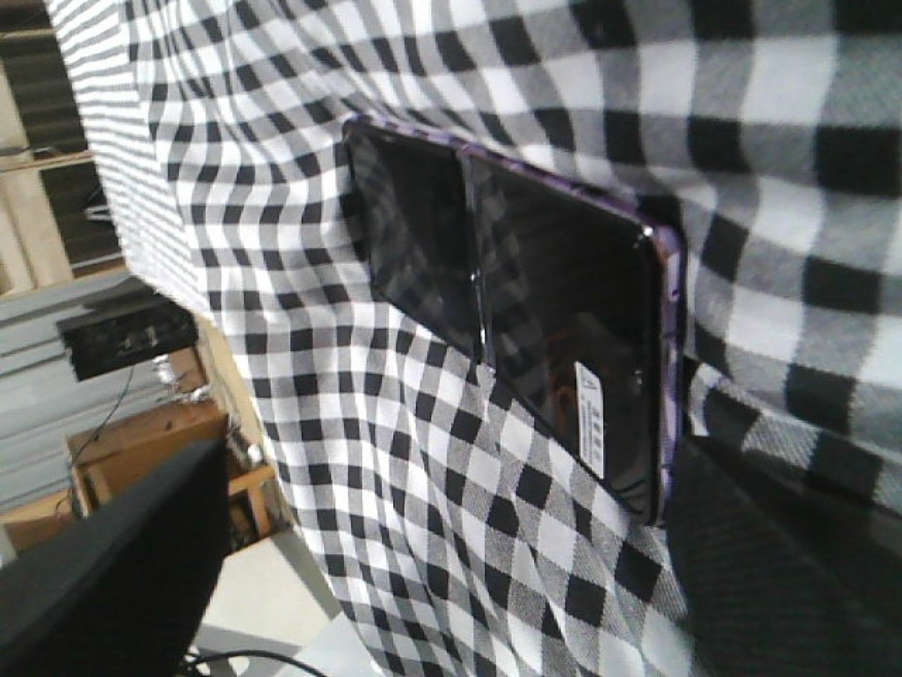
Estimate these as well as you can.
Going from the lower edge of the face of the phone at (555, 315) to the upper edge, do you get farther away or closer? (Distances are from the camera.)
Closer.
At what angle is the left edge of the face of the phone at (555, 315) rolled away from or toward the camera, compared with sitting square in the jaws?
Away from the camera by 62 degrees.
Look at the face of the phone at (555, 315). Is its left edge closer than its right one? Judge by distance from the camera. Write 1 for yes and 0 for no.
0
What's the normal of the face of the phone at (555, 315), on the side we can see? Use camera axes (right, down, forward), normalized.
(-0.88, 0.29, -0.37)
